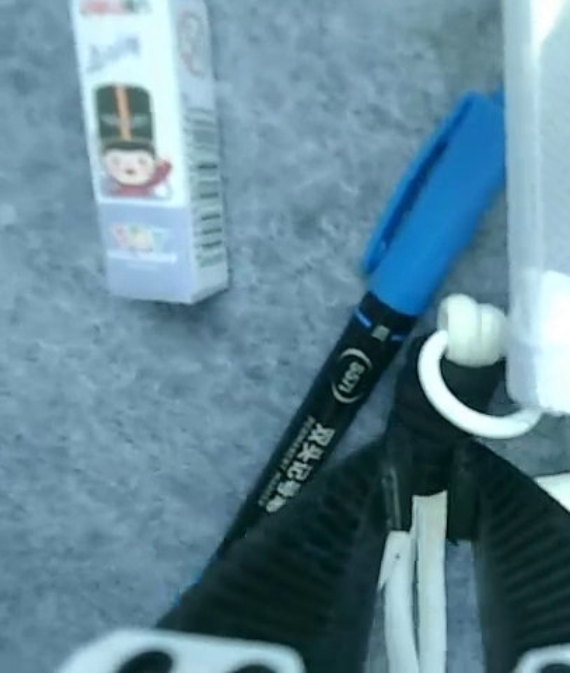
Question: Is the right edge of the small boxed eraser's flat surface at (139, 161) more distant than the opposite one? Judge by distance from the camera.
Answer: no

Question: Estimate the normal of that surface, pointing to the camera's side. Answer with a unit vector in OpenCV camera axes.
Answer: [-0.29, 0.35, -0.89]

